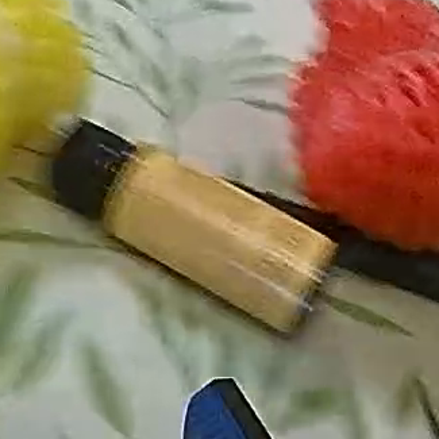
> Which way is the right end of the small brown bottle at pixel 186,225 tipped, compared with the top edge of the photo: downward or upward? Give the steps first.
Ends: right 314,299; left 56,151
Result: Down.
